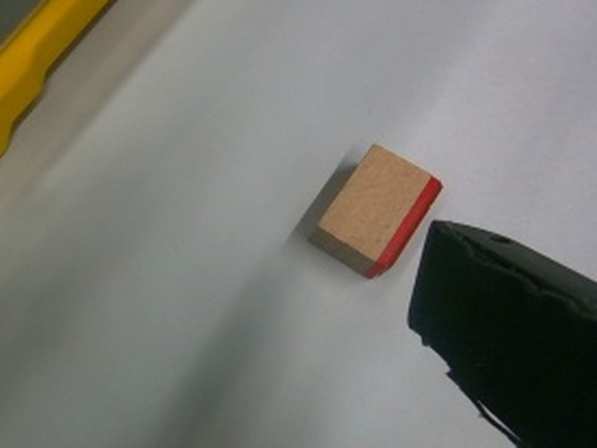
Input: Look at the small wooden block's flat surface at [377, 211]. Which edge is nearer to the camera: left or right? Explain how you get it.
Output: Normal (right, down, forward): [0.19, -0.33, -0.92]
Result: The left edge.
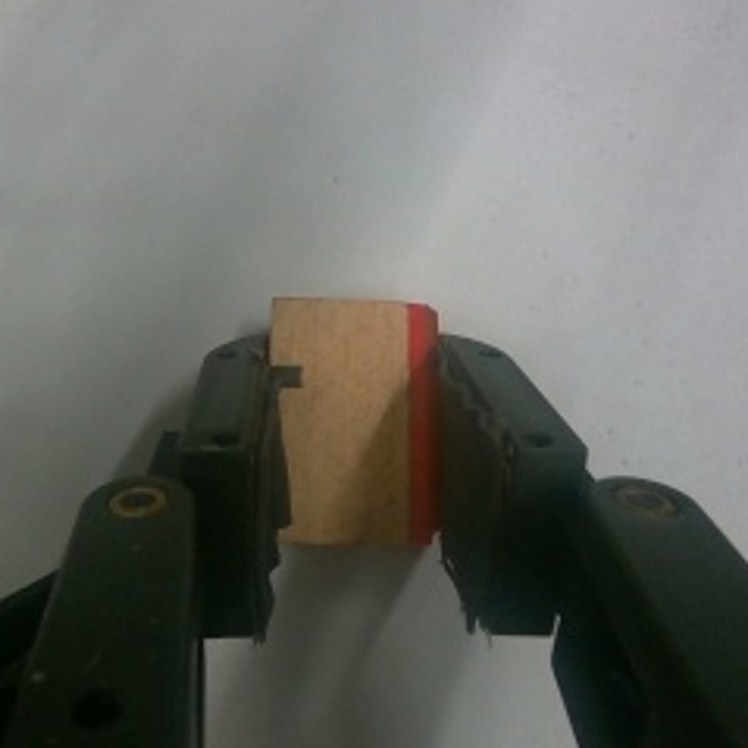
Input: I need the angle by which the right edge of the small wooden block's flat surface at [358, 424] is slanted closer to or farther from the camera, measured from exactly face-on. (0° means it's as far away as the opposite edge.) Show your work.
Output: Normal (right, down, forward): [0.11, -0.16, -0.98]
Result: Farther from the camera by 5°.
